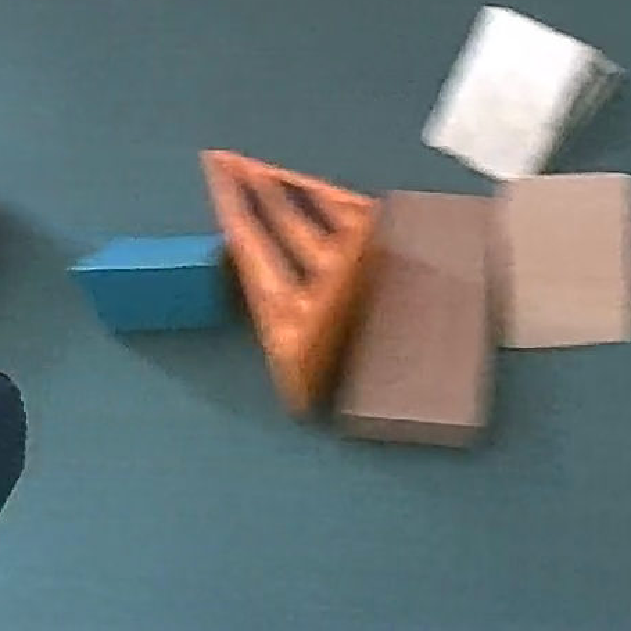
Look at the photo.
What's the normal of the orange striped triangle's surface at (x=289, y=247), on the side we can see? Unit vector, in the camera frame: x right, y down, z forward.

x=-0.08, y=-0.51, z=-0.86

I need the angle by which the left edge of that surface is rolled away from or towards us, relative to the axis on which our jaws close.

2 deg away

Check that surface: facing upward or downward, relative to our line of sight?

up

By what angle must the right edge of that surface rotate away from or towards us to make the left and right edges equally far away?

turn it 7 deg away from us

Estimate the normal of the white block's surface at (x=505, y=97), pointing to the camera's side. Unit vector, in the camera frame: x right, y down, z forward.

x=-0.50, y=0.14, z=-0.85

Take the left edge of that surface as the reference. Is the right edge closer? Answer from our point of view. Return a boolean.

true

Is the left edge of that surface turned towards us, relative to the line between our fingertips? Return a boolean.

false

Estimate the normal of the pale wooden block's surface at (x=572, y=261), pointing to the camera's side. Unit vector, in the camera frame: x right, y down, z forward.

x=-0.06, y=0.20, z=-0.98

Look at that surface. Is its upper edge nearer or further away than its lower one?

nearer

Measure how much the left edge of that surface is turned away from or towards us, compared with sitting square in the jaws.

0 deg

